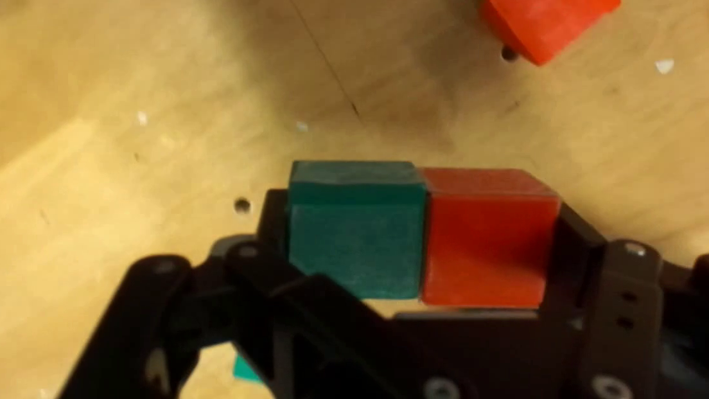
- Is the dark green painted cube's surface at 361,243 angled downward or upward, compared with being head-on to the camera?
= down
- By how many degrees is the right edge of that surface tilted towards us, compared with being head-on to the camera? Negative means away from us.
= -5
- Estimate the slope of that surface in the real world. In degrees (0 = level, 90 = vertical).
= 6 degrees
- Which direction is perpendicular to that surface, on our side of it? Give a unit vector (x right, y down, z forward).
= x=0.06, y=0.28, z=-0.96
